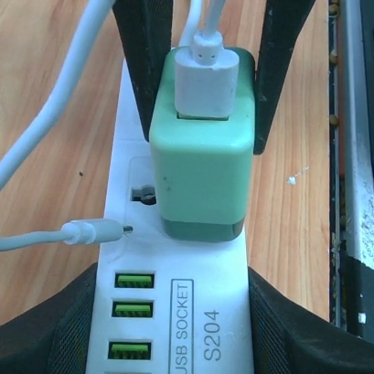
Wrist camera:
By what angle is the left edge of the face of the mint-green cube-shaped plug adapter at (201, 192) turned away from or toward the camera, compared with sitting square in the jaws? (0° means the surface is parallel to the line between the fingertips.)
away from the camera by 7°

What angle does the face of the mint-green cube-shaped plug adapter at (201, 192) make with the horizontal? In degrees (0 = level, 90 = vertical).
86°

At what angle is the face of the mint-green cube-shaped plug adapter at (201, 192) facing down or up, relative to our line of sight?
down by 52°

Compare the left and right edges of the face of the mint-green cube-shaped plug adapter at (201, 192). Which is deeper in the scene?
the left edge

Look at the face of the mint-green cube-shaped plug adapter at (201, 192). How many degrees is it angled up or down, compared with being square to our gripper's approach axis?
down by 7°

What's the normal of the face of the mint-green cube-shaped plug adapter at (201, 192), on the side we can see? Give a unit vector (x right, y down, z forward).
x=-0.12, y=0.78, z=-0.62

